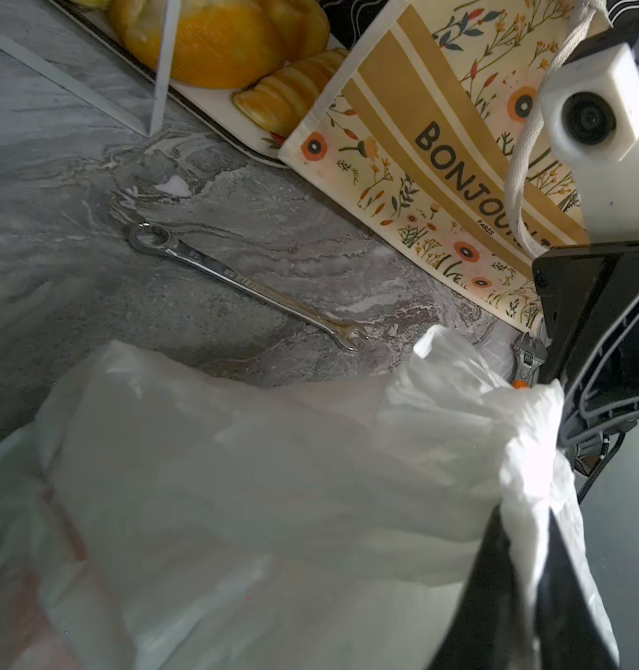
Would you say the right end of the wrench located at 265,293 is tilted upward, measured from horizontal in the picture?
No.
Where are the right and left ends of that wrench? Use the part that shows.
365,343 and 130,226
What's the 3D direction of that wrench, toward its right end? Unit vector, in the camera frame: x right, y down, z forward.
(0.88, 0.45, 0.16)
